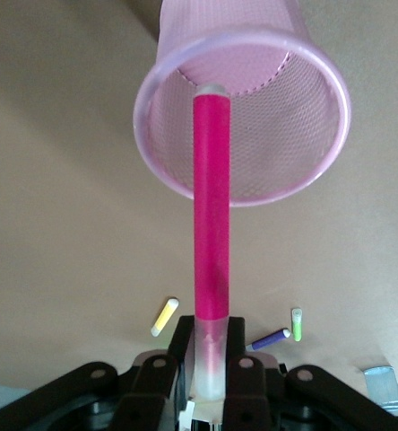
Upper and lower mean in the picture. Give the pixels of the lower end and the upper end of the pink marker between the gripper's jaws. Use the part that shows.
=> (210,399) and (212,84)
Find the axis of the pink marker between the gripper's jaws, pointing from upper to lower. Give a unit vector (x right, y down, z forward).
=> (0.00, 0.98, 0.19)
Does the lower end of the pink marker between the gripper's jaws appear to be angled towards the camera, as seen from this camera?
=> no
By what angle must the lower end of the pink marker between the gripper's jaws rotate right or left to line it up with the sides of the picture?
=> 0 degrees
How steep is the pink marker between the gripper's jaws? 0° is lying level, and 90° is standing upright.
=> 41 degrees
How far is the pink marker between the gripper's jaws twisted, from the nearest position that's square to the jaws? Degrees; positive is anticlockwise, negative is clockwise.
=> -2
